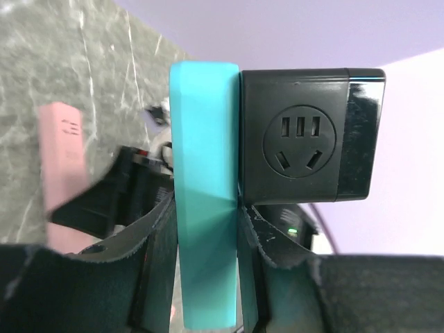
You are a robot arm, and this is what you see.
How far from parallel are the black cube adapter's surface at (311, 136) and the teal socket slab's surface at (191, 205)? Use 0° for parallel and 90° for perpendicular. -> 1 degree
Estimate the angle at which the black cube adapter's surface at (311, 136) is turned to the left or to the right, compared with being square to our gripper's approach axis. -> Right by 1 degree
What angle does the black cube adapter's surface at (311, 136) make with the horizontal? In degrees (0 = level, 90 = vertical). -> 61 degrees
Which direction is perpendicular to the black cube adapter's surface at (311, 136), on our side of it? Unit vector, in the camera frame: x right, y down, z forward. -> [0.01, 0.23, -0.97]
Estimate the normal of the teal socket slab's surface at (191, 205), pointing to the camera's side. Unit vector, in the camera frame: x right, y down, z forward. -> [0.02, 0.24, -0.97]
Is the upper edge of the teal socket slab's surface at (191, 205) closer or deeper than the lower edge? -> Closer
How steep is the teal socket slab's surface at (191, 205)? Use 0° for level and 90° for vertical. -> 60 degrees
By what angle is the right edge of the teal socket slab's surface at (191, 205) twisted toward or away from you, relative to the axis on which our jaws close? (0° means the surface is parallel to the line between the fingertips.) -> Away by 2 degrees
